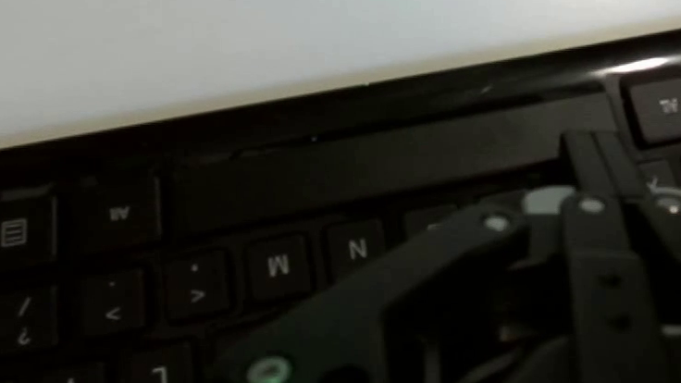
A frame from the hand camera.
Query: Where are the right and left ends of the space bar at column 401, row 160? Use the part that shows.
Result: column 612, row 114 and column 174, row 208
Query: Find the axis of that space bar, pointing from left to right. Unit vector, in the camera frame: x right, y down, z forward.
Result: x=0.98, y=-0.20, z=-0.07
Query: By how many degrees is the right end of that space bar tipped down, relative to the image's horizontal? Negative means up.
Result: -12
